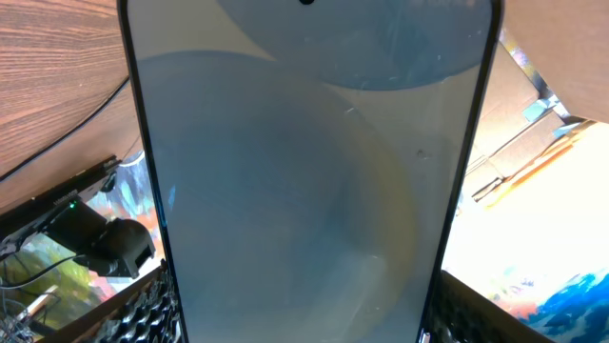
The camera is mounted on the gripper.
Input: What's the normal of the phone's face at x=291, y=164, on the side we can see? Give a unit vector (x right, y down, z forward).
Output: (-0.04, 0.34, -0.94)
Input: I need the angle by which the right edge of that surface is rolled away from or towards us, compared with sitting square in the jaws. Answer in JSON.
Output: {"direction": "towards", "degrees": 2}
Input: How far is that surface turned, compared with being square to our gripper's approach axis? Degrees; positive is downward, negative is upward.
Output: -6
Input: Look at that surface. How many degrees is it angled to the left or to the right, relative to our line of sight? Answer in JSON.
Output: {"direction": "left", "degrees": 5}
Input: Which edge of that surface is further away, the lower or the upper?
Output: lower
